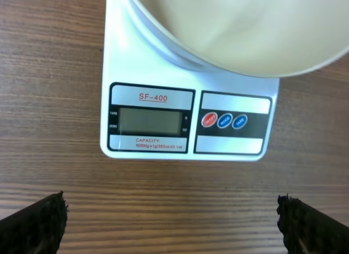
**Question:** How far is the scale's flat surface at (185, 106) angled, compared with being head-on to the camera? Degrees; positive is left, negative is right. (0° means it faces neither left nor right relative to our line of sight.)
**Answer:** -14

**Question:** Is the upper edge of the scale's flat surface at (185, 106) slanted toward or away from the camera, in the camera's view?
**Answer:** toward

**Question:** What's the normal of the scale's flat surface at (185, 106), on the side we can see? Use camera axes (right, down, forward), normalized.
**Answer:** (0.20, 0.23, -0.95)

